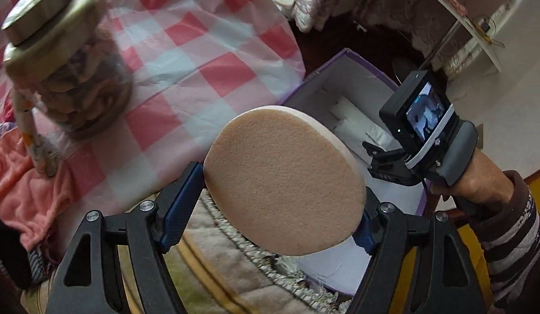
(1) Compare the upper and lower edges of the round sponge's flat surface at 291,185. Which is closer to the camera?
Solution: upper
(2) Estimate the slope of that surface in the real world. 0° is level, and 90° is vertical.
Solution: 53 degrees
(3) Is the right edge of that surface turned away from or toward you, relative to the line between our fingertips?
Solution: toward
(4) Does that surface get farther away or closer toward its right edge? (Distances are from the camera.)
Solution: closer
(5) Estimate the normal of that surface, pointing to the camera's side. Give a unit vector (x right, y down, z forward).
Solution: [-0.50, 0.27, -0.82]
